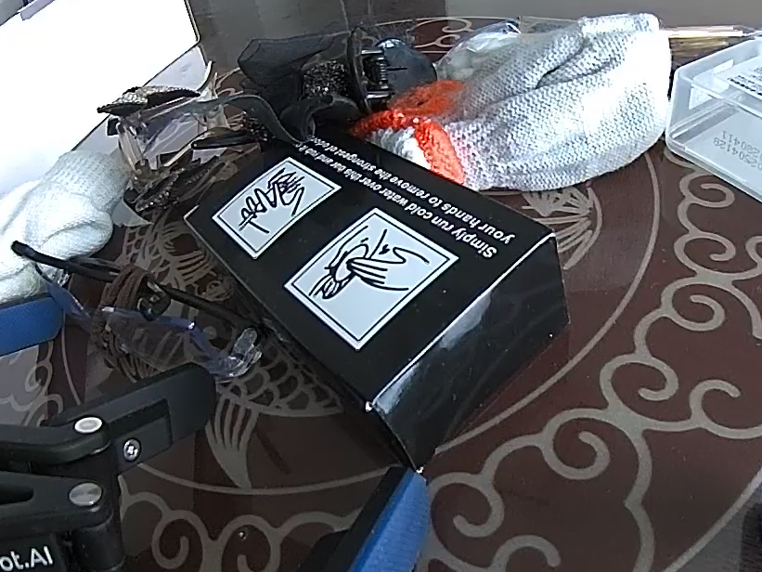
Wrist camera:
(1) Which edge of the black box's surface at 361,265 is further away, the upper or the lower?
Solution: upper
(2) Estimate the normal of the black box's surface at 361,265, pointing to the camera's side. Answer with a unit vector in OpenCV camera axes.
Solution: x=-0.30, y=-0.63, z=-0.72
